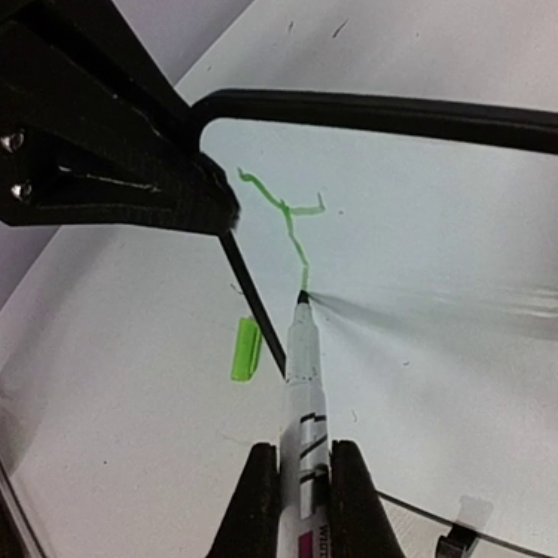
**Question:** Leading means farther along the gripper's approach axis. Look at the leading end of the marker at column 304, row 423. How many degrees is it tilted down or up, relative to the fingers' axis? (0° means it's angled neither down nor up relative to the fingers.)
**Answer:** 0°

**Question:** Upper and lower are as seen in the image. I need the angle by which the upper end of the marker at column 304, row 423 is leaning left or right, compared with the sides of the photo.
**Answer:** 0°

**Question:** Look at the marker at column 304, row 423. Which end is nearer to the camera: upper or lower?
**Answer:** lower

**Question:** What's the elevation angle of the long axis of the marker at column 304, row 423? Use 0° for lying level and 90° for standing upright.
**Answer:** 26°

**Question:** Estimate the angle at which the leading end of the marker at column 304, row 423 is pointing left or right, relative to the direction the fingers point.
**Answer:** 0°

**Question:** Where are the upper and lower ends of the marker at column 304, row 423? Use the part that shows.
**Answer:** column 305, row 289 and column 303, row 557

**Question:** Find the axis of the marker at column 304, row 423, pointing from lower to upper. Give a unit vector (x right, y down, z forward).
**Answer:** (0.05, -0.58, 0.81)

